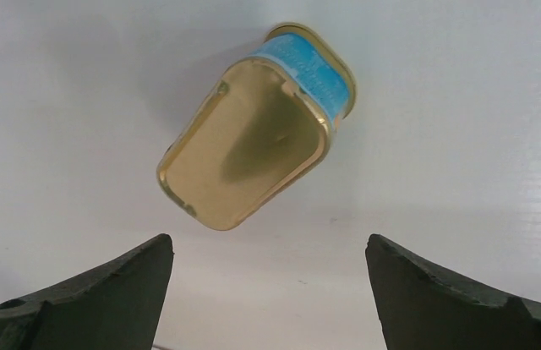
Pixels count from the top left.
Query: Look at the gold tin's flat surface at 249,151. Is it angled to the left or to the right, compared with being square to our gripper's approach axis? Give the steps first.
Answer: Normal (right, down, forward): [-0.35, 0.52, -0.78]
Fingers: [0.00, -0.72, 0.69]
Result: left
